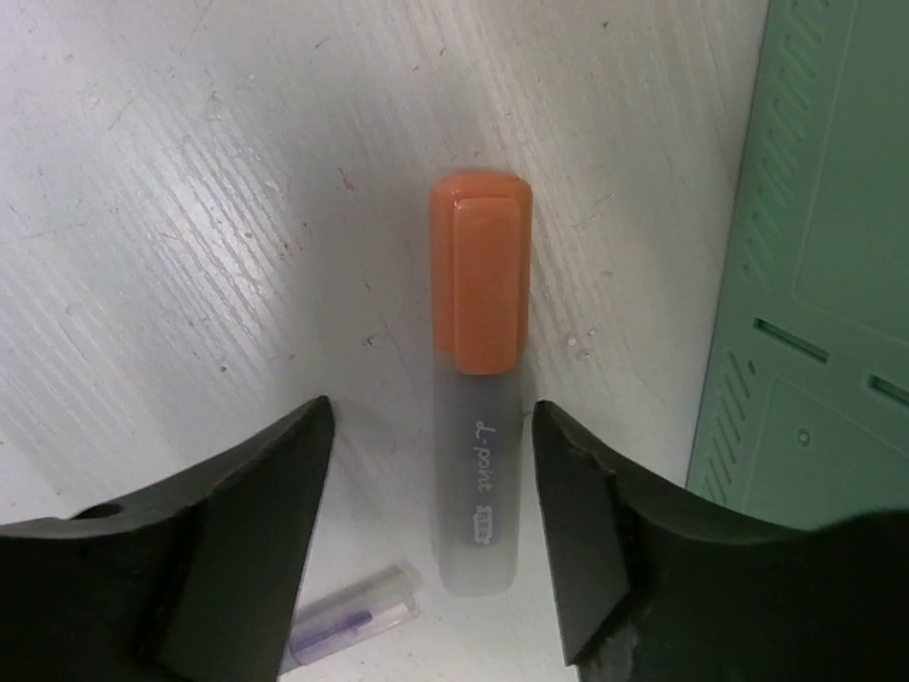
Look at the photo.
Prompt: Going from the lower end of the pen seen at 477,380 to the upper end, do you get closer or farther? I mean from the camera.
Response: Closer.

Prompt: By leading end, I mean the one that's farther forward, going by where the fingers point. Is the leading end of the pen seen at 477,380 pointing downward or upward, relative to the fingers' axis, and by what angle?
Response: Upward by 66°.

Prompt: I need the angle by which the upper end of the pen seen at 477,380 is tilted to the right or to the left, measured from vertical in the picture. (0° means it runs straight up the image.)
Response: 0°.

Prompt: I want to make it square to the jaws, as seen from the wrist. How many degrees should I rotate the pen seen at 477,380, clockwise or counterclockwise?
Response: Turn it clockwise by 1°.

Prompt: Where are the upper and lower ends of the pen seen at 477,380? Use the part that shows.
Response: 478,172 and 476,595

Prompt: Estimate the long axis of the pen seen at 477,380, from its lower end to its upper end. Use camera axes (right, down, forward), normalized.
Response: x=-0.02, y=-0.90, z=-0.44

